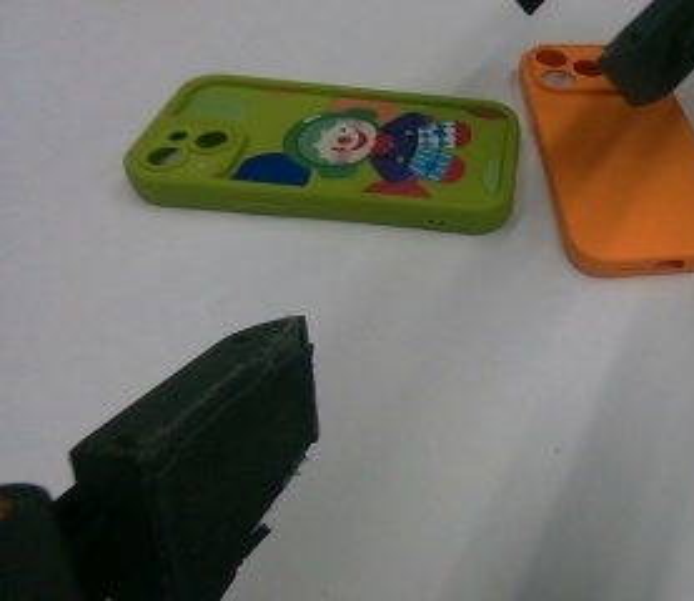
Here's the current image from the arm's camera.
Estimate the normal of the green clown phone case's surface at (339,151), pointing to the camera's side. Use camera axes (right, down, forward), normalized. (-0.16, -0.62, -0.77)
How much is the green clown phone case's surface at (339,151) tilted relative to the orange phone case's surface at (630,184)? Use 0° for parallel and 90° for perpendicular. 1 deg
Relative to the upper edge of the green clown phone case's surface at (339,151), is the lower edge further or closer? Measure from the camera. closer
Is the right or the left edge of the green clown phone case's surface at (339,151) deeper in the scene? left
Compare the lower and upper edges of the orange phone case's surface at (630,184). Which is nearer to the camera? lower
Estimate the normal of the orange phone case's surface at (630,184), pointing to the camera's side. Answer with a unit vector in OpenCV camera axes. (-0.15, -0.60, -0.78)
